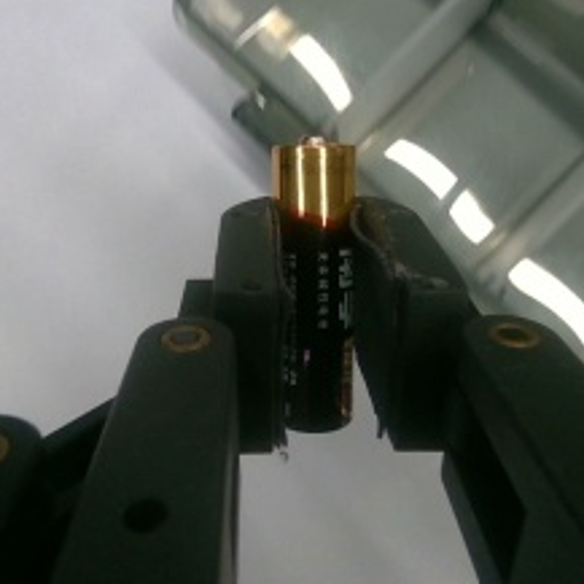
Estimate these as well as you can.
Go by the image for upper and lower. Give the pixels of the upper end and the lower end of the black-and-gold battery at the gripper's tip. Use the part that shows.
(314,138) and (324,431)

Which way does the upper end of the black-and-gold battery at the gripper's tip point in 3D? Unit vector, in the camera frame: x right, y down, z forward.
(-0.04, -0.99, -0.16)

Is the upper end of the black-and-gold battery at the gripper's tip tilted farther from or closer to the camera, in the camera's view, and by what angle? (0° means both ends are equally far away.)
closer to the camera by 9 degrees

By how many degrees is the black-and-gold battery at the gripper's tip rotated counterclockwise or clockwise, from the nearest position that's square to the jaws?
counterclockwise by 3 degrees

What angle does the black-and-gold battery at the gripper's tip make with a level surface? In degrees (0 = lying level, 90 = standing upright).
8 degrees

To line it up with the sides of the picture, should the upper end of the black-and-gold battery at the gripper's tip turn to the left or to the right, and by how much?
turn it to the right by 2 degrees

